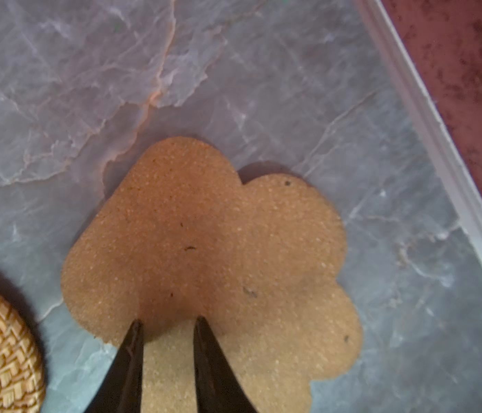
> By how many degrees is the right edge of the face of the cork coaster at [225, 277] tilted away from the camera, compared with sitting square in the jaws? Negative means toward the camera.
0
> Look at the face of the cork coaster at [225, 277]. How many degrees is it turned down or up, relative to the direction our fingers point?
up by 26 degrees
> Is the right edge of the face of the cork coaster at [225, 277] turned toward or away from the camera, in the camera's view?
away
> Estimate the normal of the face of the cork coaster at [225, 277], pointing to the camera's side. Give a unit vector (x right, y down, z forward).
x=0.31, y=0.03, z=-0.95
